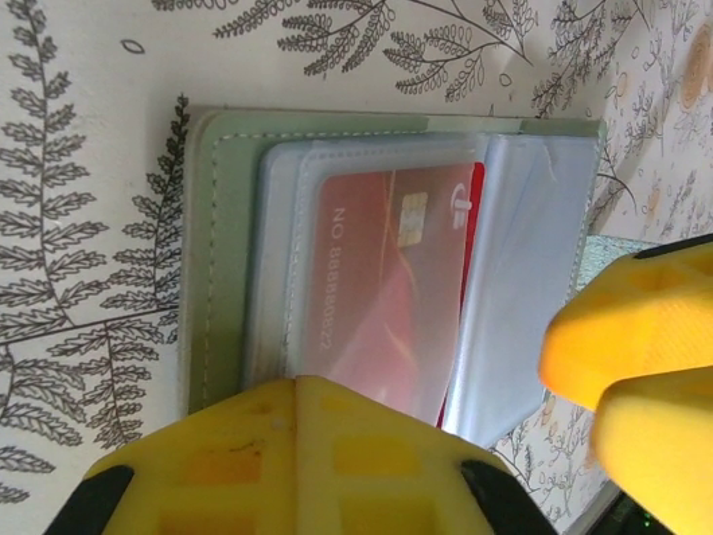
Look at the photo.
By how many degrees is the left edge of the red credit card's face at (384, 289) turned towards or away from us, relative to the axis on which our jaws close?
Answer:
towards by 41°
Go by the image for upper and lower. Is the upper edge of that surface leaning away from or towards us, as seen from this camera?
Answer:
towards
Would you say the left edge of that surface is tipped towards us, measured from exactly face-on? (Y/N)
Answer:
Y
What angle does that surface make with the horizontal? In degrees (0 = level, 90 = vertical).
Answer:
0°
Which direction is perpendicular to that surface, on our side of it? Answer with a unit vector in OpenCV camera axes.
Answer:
x=0.74, y=0.29, z=-0.61
